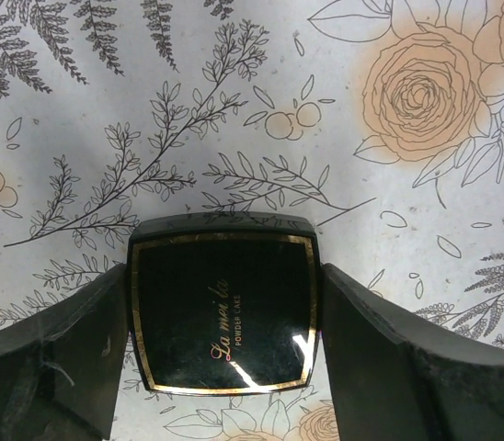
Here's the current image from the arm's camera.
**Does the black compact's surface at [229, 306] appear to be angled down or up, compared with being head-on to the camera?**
down

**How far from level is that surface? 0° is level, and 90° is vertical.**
5 degrees

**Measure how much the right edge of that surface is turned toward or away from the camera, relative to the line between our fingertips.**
0 degrees

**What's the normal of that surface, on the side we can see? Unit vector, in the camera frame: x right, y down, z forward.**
x=0.05, y=0.20, z=-0.98

